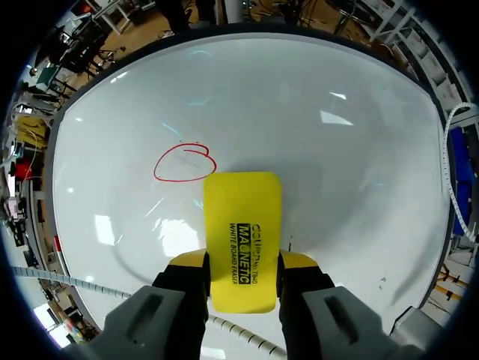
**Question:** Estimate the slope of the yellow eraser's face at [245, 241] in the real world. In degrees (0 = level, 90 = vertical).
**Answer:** 4 degrees

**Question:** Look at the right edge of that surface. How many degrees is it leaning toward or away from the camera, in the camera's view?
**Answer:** 0 degrees

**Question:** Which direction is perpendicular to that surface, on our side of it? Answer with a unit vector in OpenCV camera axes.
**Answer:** (-0.03, -0.08, -1.00)

